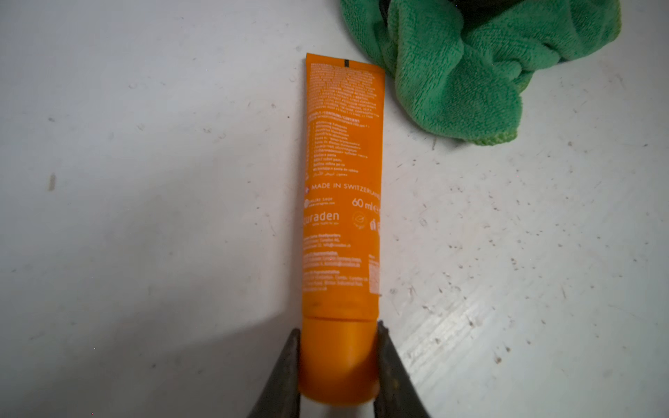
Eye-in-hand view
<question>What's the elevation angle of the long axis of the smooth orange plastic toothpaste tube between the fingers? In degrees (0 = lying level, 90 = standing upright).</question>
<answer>5°.</answer>
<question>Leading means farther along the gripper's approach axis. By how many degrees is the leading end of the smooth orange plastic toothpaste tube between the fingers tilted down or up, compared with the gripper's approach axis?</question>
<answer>Up by 42°.</answer>
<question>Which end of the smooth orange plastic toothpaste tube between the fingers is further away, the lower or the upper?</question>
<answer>Upper.</answer>
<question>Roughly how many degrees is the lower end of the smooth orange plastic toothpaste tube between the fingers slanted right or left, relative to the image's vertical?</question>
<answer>0°.</answer>
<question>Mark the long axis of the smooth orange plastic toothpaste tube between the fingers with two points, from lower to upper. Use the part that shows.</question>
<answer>(344, 405) and (341, 53)</answer>
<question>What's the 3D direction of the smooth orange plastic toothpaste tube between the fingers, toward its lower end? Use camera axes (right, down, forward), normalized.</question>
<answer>[0.00, 0.94, -0.35]</answer>
